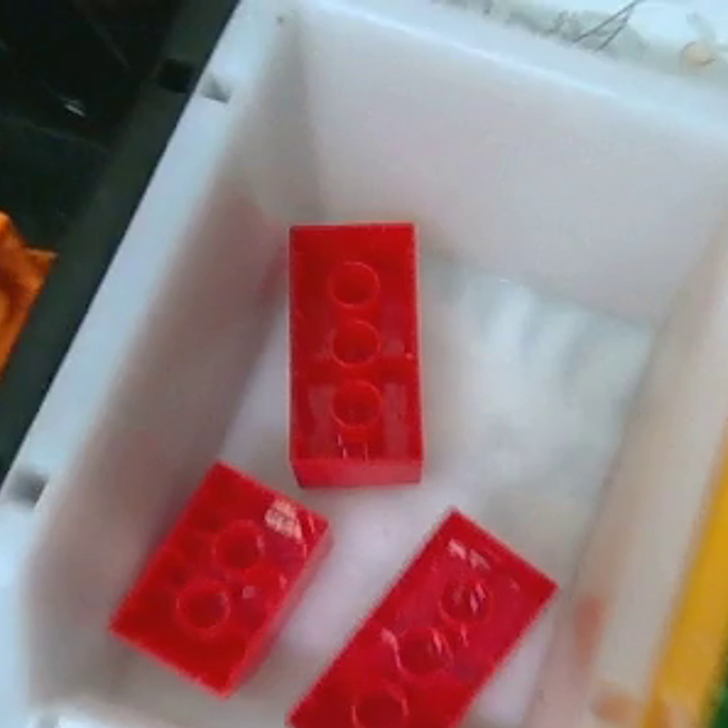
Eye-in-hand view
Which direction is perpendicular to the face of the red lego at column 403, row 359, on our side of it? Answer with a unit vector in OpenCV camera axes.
x=-0.03, y=-0.37, z=-0.93

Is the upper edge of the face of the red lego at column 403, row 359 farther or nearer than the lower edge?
farther

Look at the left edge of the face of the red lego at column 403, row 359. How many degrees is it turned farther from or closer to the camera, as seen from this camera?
0 deg

